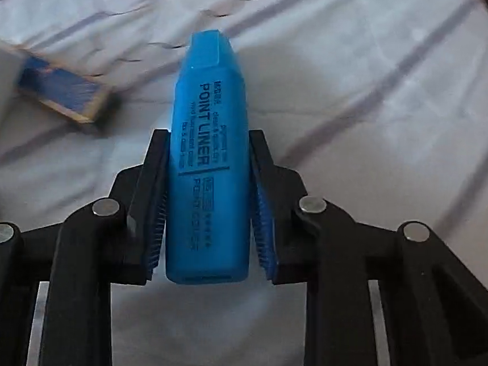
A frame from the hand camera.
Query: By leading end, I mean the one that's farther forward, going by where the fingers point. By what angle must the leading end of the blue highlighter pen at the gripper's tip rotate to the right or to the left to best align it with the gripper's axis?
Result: turn it to the left by 1°
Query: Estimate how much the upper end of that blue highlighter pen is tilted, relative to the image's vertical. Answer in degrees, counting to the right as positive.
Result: 1
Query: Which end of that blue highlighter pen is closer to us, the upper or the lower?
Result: the lower end
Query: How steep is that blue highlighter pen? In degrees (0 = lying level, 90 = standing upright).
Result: 3°
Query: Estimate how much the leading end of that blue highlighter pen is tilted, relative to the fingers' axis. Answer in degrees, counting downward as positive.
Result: -30
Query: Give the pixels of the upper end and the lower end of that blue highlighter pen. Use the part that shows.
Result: (x=212, y=30) and (x=209, y=284)
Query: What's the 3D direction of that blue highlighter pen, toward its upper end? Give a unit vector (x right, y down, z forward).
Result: (-0.04, -0.91, 0.40)
